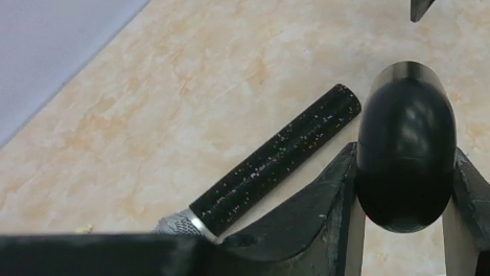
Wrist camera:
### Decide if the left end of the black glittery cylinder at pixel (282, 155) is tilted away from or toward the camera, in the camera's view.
toward the camera

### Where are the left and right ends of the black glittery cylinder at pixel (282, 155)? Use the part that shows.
(203, 224) and (354, 93)

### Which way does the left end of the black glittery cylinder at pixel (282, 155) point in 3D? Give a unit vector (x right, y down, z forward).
(-0.76, 0.64, -0.13)

